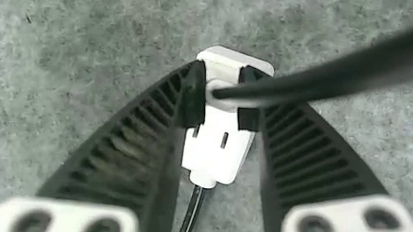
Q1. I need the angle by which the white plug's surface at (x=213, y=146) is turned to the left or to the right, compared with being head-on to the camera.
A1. 16° left.

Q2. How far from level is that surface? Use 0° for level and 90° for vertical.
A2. 3°.

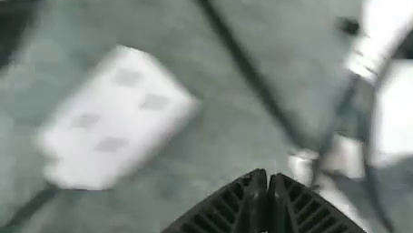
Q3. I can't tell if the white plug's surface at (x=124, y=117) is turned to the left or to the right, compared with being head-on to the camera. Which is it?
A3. Left.

